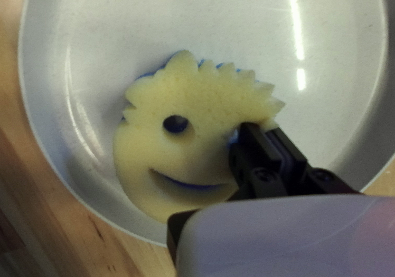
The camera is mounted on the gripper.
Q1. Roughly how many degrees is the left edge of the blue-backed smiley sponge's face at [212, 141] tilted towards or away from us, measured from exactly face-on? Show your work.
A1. Normal (right, down, forward): [0.08, 0.32, -0.94]
Result: Towards us by 8 deg

